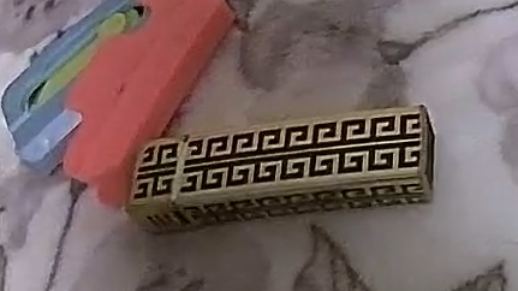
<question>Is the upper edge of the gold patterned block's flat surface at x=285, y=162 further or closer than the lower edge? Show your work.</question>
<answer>Normal (right, down, forward): x=-0.36, y=-0.48, z=-0.80
Result: Further.</answer>
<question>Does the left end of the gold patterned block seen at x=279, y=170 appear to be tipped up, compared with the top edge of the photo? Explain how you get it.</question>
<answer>Ends: left x=126, y=195; right x=434, y=150
Result: No.</answer>
